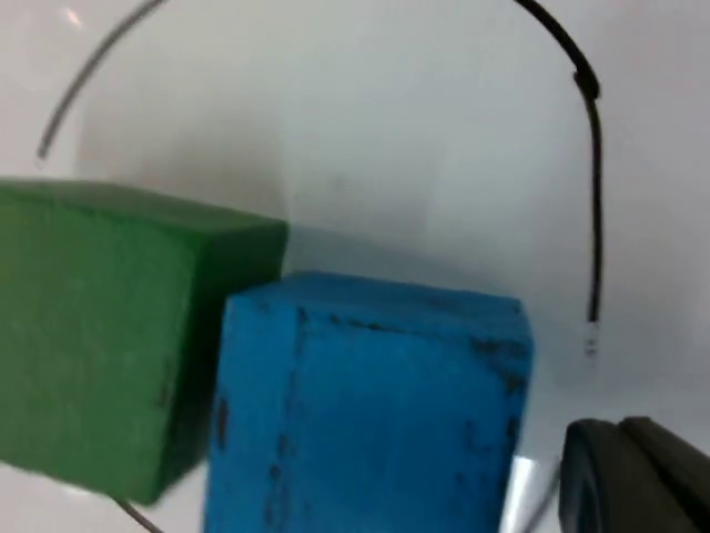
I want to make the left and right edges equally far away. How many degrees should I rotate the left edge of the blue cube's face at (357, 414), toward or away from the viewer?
Turn it toward the viewer by 12°.
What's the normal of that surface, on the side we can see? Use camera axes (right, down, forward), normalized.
(-0.21, 0.05, -0.98)
